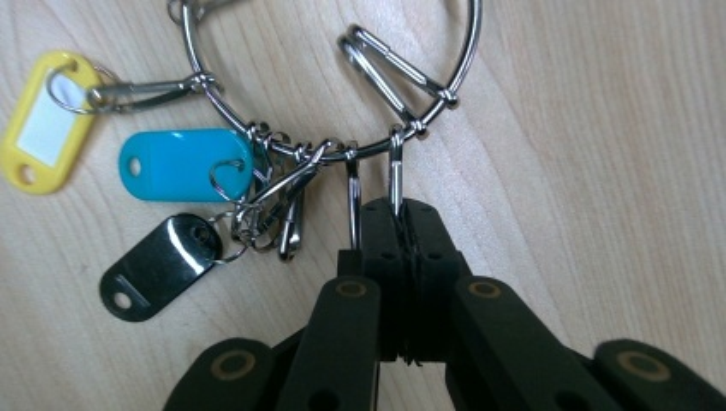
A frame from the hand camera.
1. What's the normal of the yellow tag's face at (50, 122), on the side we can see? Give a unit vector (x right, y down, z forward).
x=0.02, y=0.15, z=-0.99
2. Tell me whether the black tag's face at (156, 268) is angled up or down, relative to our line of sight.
down
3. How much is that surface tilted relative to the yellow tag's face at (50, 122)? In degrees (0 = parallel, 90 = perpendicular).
2°
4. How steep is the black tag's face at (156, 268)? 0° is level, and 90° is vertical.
2°
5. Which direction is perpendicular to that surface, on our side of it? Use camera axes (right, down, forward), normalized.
x=0.02, y=0.18, z=-0.98
